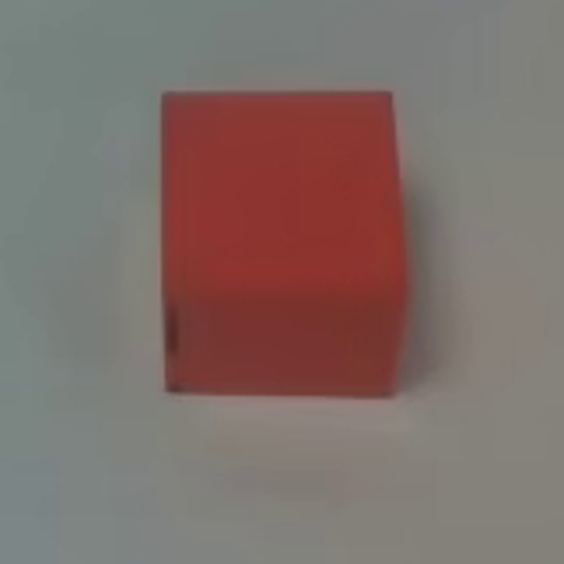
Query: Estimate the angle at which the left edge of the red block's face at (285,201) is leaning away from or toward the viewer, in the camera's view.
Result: 2° toward.
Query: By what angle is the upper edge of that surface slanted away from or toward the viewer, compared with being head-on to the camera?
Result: 34° away.
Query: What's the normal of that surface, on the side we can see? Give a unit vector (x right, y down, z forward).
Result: x=0.03, y=-0.53, z=-0.85
